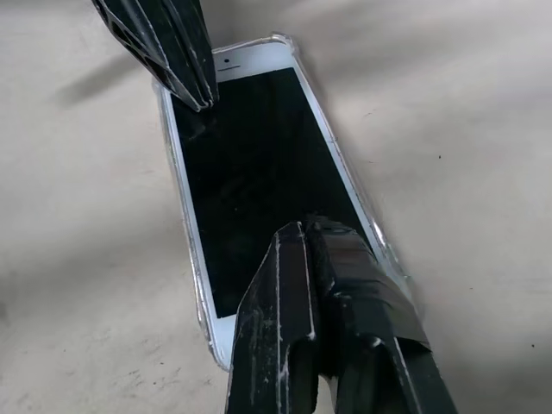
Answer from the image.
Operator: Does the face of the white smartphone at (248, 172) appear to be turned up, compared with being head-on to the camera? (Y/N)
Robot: Y
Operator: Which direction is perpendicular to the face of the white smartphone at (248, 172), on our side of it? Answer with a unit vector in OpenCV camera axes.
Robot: x=-0.04, y=-0.38, z=-0.92
